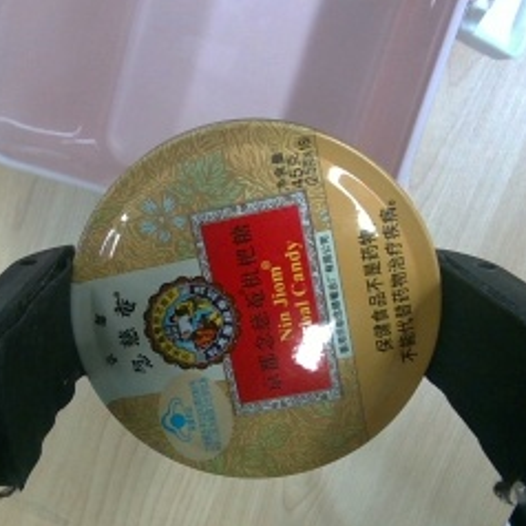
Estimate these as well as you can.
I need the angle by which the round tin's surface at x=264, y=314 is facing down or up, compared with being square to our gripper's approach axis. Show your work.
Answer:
Normal (right, down, forward): (0.08, 0.18, -0.98)
Fingers: (-0.11, -0.30, 0.95)
Result: 7° up
